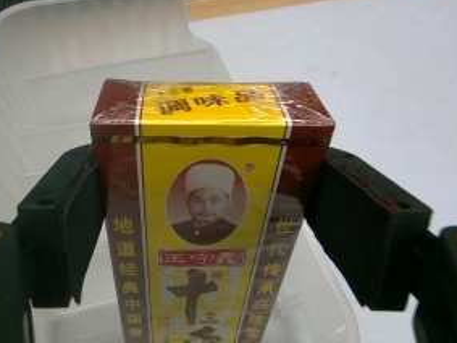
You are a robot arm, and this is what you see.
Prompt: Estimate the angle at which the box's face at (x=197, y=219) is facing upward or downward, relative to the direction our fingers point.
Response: Down by 11 degrees

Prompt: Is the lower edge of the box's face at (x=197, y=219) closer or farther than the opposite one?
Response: Farther

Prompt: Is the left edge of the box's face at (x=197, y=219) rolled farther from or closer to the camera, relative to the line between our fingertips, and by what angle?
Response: 0 degrees

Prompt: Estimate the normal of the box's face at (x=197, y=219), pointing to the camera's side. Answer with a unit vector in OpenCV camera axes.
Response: x=0.14, y=0.53, z=-0.84

